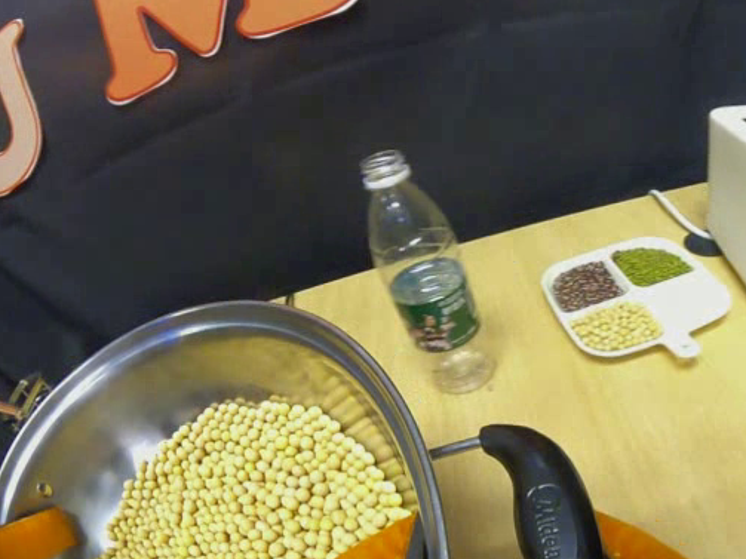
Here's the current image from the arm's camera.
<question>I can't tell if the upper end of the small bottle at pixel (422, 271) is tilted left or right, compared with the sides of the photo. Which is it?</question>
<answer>Left.</answer>
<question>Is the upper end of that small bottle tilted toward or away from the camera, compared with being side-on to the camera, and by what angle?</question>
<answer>Toward the camera by 27°.</answer>
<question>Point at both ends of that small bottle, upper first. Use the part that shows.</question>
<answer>(375, 153) and (472, 389)</answer>
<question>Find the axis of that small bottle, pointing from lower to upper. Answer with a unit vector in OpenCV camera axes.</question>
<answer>[-0.36, -0.85, -0.40]</answer>
